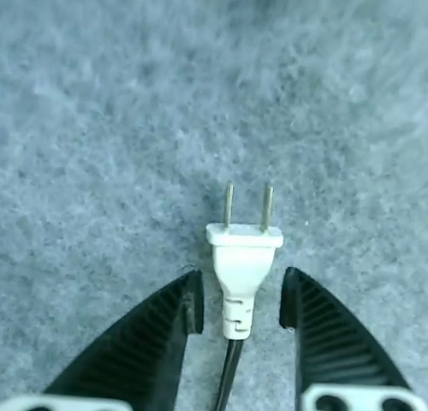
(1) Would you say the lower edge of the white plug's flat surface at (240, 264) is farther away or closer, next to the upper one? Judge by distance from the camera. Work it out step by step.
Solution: Normal (right, down, forward): (0.02, 0.35, -0.94)
Result: farther away
